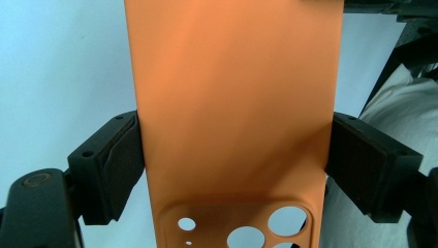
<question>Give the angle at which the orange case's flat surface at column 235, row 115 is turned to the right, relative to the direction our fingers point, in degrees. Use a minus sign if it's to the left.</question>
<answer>1</answer>
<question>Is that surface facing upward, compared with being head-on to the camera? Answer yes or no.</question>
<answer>No.</answer>
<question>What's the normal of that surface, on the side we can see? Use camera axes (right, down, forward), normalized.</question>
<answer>(0.02, 0.25, -0.97)</answer>
